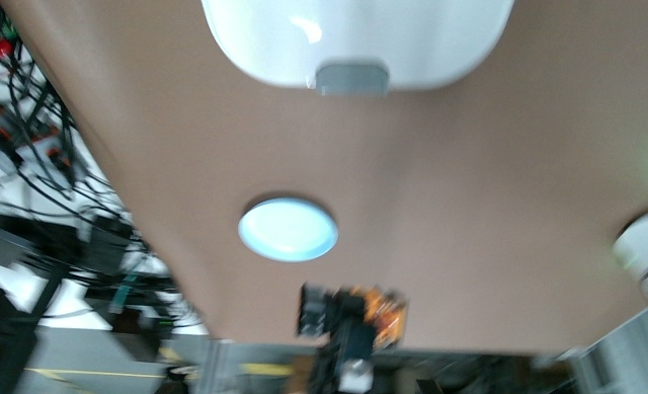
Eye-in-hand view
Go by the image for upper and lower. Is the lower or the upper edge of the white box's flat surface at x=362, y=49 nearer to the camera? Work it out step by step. Normal (right, down, forward): x=-0.05, y=0.73, z=-0.68
Result: upper
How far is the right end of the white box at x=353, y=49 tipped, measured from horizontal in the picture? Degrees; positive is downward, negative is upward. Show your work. Ends: right x=505, y=50; left x=207, y=51
Result: 0
